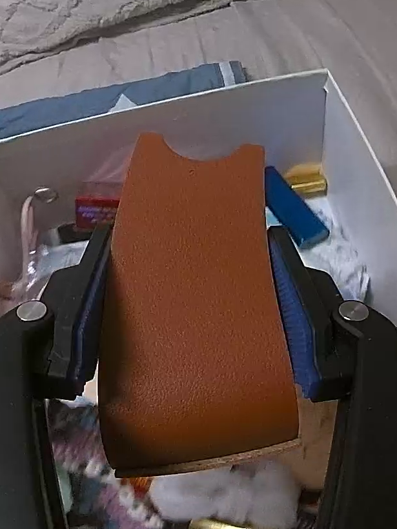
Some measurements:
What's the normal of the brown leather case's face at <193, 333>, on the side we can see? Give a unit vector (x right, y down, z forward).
x=-0.01, y=-0.54, z=-0.84
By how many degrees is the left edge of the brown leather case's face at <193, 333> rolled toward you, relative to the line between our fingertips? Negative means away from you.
-1
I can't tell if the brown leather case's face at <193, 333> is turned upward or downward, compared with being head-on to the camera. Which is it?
upward
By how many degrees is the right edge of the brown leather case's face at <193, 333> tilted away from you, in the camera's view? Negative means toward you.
-1
